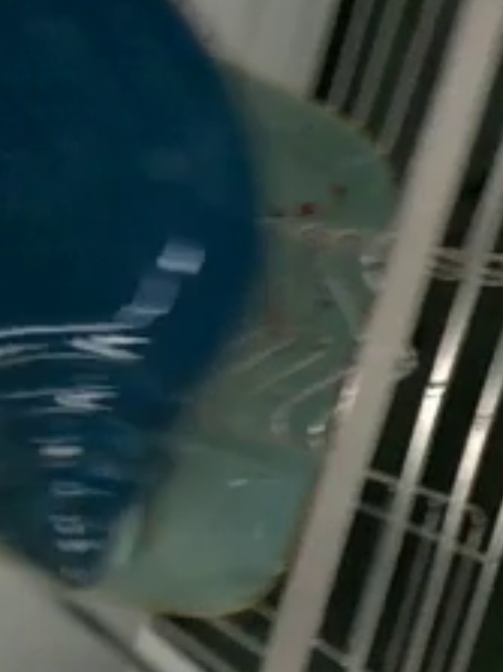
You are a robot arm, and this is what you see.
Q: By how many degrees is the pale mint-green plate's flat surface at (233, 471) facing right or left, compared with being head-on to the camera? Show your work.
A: Normal (right, down, forward): [0.20, -0.06, -0.98]
Result: 10 degrees right
